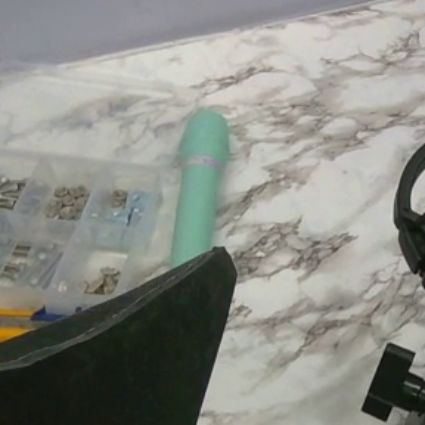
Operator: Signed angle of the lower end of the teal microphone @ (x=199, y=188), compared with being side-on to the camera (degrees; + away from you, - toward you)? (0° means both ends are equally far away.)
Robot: -33
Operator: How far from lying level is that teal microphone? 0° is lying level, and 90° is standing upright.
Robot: 5°.
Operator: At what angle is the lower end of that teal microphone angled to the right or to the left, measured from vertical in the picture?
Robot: 8° left.
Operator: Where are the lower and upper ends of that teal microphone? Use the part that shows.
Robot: (x=189, y=267) and (x=211, y=110)
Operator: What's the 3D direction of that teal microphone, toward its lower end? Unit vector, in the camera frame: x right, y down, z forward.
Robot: (-0.10, 0.86, -0.51)
